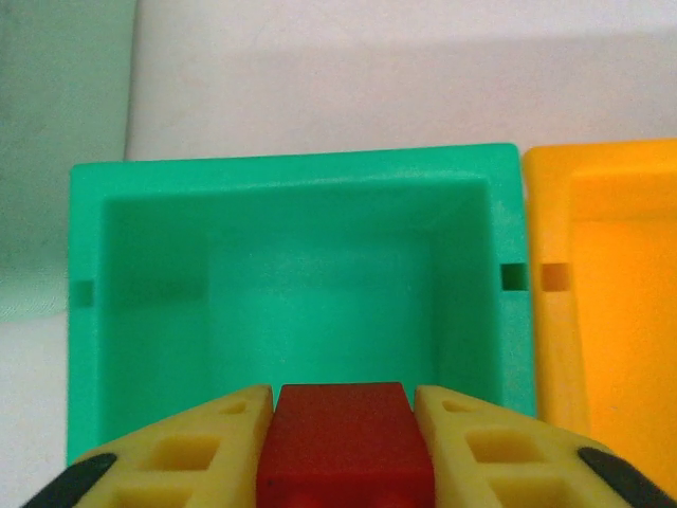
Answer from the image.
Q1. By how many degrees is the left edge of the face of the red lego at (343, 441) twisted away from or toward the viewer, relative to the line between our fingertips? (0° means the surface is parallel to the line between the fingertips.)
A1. 1 degree away.

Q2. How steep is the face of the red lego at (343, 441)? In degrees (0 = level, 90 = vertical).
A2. 78 degrees.

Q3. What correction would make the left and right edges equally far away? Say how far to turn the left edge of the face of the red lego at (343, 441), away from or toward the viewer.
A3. Turn it 3 degrees toward the viewer.

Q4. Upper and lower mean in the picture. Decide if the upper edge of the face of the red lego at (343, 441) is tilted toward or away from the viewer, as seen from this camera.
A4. Away.

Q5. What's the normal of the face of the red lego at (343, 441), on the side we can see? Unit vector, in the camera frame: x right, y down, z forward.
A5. x=-0.03, y=-0.99, z=-0.12

